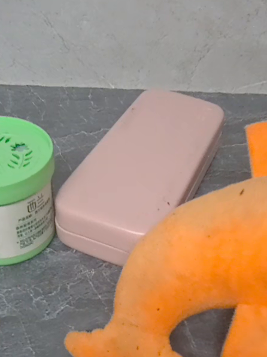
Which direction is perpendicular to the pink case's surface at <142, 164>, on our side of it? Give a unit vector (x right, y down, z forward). (0.07, -0.83, -0.56)
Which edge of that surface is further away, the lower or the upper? The upper edge
